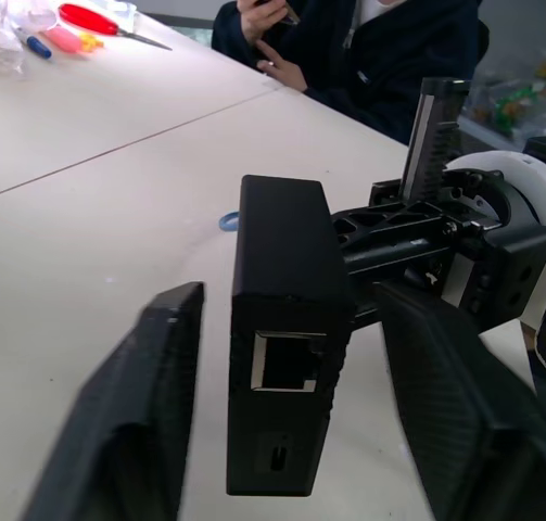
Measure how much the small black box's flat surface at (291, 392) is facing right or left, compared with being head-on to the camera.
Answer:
Right by 7 degrees.
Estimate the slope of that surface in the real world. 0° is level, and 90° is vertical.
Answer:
78 degrees.
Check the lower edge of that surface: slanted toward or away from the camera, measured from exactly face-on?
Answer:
Away.
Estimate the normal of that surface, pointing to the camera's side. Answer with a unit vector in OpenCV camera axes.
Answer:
x=0.05, y=0.44, z=-0.90
